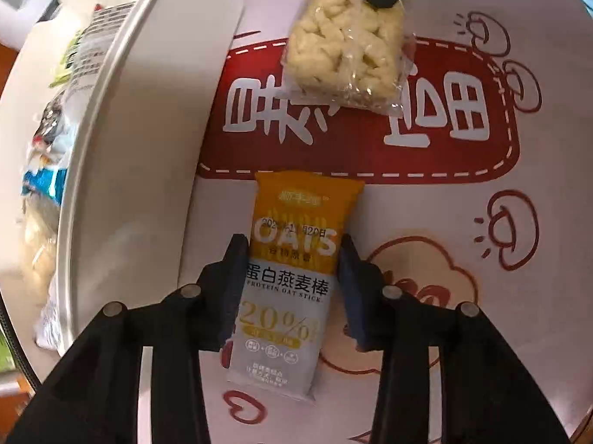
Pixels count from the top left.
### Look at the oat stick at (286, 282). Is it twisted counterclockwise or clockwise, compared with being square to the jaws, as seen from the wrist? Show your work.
Ends: upper (312, 170); lower (258, 392)
Axis, lower to upper (right, down, forward): [0.22, -0.98, -0.03]
Fingers: [-0.04, -0.43, 0.90]
Result: CW

